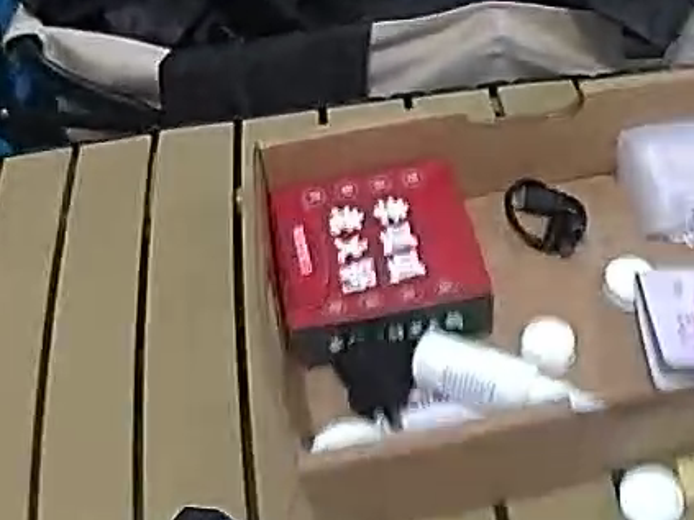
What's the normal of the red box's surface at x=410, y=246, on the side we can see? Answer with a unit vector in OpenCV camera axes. x=-0.10, y=-0.68, z=-0.73
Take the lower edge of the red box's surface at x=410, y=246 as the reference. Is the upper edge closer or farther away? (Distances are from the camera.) farther away
